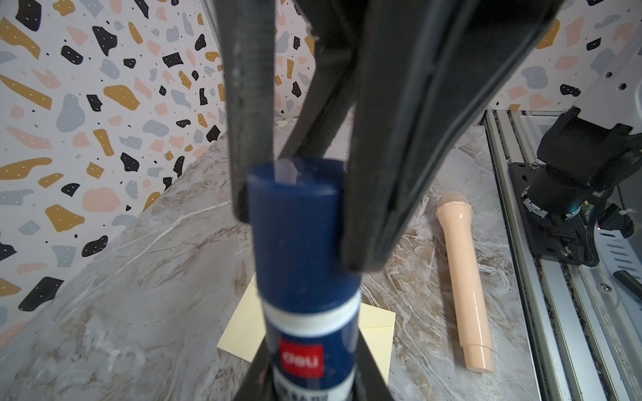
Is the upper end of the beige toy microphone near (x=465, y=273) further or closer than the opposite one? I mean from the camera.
further

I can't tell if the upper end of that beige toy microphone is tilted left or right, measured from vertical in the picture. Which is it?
left

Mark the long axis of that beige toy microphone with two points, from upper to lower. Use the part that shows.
(x=453, y=191) and (x=479, y=372)

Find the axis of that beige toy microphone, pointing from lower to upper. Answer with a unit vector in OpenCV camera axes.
[0.22, -0.76, 0.61]

